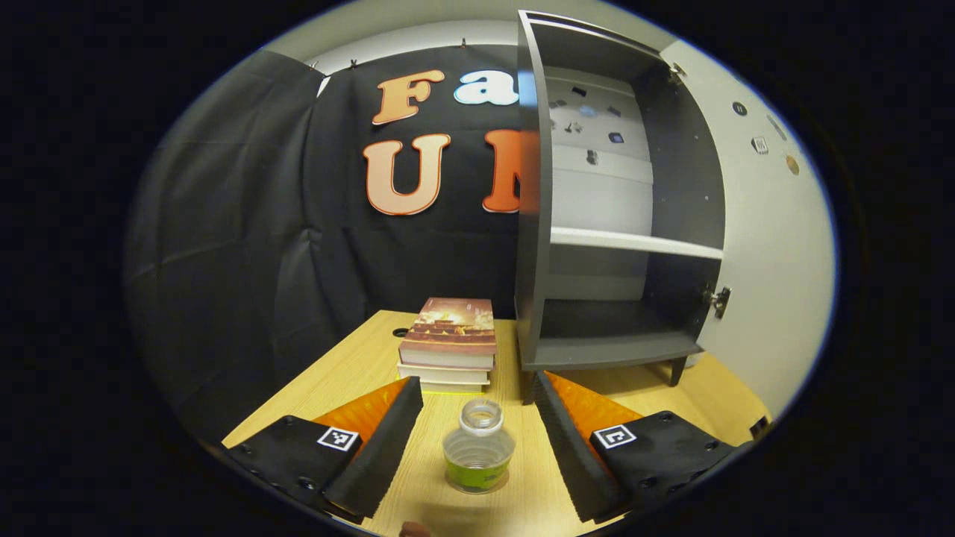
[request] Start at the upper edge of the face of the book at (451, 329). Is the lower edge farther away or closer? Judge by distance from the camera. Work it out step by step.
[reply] Normal (right, down, forward): [0.02, -0.97, -0.26]
Result: Closer
